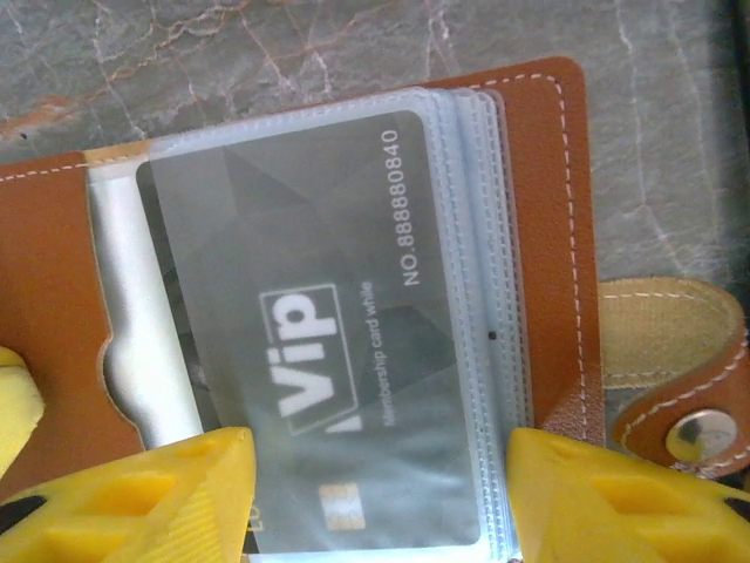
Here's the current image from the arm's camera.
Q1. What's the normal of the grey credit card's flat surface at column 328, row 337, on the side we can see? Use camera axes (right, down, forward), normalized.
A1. [-0.17, 0.23, -0.96]

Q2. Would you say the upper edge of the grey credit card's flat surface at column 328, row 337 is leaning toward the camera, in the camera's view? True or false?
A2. true

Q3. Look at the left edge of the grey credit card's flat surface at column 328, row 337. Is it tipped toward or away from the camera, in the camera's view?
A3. away from the camera

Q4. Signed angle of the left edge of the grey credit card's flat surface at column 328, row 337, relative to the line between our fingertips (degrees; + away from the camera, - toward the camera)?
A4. 9

